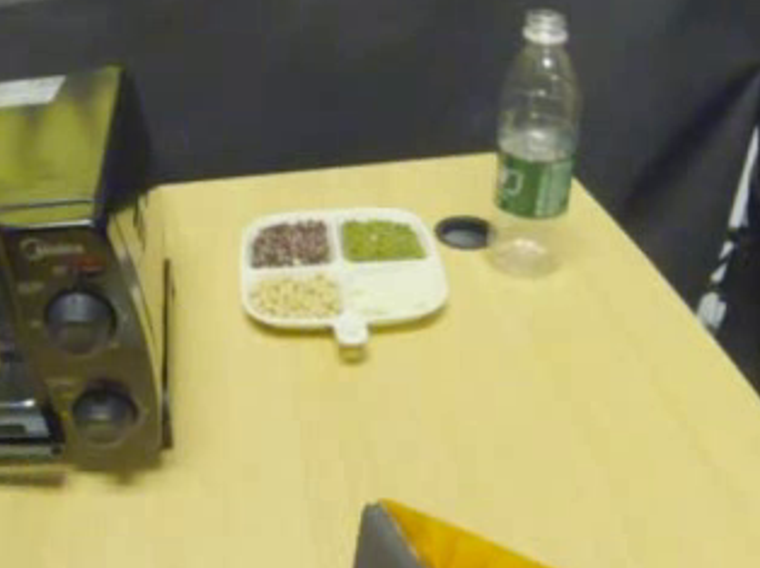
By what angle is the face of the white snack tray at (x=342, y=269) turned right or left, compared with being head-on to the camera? 0 degrees
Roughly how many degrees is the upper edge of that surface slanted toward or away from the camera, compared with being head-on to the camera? 50 degrees away
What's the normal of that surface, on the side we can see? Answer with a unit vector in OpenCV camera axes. [0.03, -0.75, -0.66]
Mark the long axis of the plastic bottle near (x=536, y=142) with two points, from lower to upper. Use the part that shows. (x=518, y=273) and (x=545, y=9)
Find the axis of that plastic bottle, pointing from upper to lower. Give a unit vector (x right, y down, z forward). [-0.08, 0.92, 0.38]
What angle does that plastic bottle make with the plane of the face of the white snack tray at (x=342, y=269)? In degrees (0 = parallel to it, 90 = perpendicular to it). 71 degrees
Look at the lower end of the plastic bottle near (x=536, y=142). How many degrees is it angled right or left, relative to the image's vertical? 6 degrees left
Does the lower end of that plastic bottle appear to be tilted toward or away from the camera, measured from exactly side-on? Away
